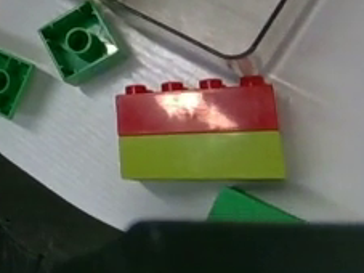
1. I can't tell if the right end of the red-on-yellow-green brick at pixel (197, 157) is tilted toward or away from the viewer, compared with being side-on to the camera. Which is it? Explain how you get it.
Ends: right (283, 156); left (120, 158)
Axis, left to right (right, down, forward): x=0.98, y=-0.06, z=-0.17
Result: Toward.
